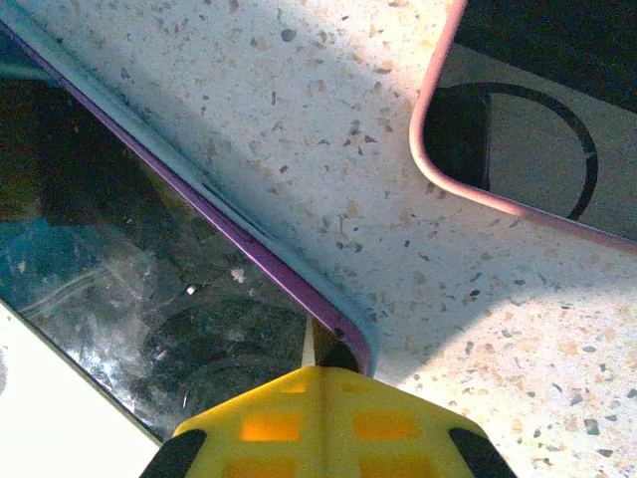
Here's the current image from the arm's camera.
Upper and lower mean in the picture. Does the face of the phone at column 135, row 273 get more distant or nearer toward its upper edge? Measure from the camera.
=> Nearer
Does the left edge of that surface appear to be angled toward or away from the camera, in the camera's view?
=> Away from the camera
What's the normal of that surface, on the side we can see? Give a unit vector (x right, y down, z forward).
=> x=-0.24, y=0.22, z=-0.95
